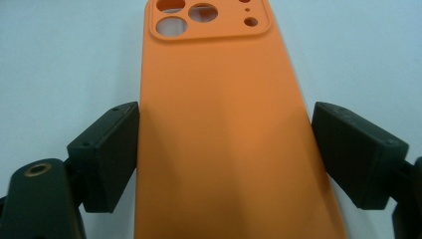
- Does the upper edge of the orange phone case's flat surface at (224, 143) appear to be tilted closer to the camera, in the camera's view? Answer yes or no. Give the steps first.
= Normal (right, down, forward): (0.01, -0.40, -0.91)
Result: no
